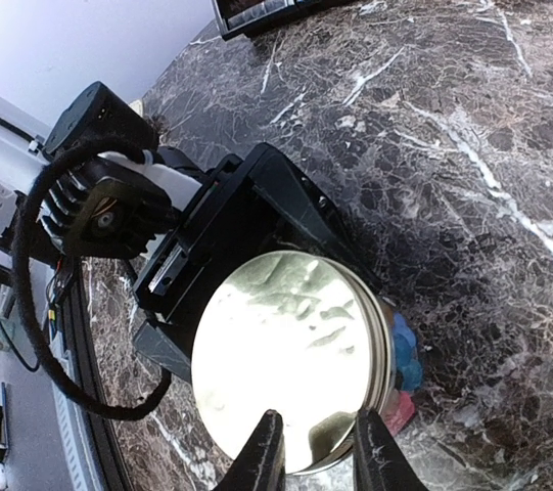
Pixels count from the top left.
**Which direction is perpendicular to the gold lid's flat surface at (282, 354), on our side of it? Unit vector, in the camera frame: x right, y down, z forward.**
x=-0.59, y=-0.33, z=-0.74

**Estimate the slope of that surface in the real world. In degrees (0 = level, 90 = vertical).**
3 degrees.

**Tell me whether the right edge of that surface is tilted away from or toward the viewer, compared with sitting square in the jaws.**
Toward the viewer.

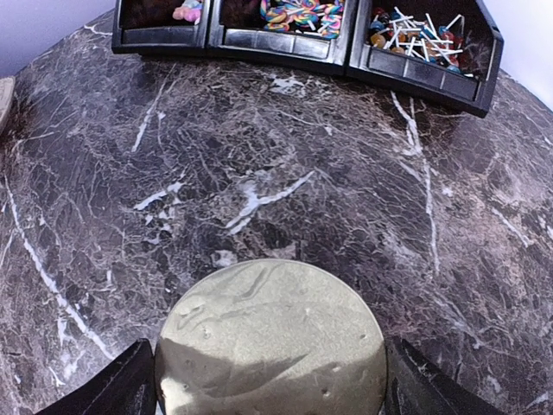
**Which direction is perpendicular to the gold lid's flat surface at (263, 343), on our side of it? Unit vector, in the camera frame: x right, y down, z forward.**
x=0.00, y=-0.48, z=-0.87

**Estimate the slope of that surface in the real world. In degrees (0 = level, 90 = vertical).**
4 degrees.

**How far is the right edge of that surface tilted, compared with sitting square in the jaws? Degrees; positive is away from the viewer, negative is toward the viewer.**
-1

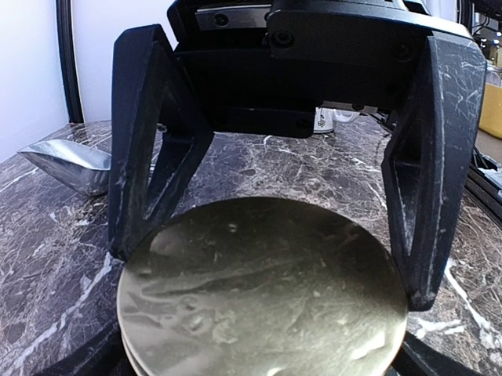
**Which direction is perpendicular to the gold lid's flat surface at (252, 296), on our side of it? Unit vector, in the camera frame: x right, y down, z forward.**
x=0.01, y=-0.86, z=-0.51

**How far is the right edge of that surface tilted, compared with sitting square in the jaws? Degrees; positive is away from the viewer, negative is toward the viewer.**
1

